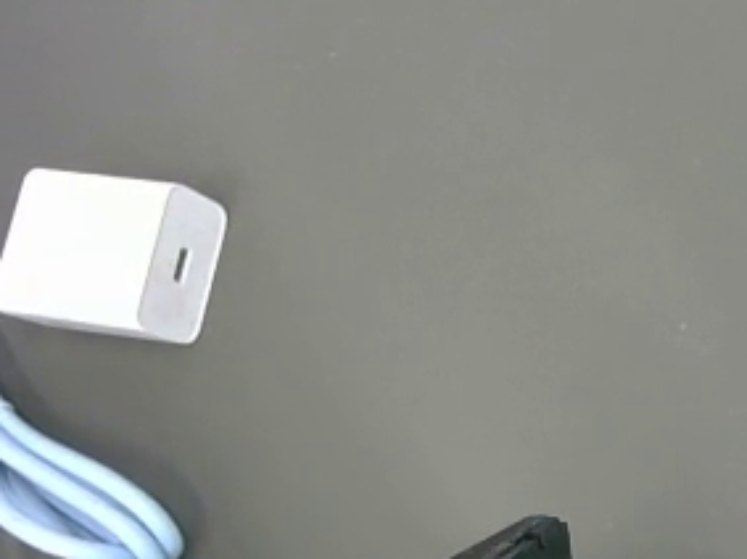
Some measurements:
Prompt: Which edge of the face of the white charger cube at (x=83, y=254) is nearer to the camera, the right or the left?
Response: The right edge.

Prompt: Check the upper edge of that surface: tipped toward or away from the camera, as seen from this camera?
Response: Away from the camera.

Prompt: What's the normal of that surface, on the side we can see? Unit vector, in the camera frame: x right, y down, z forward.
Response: (-0.47, -0.27, -0.84)

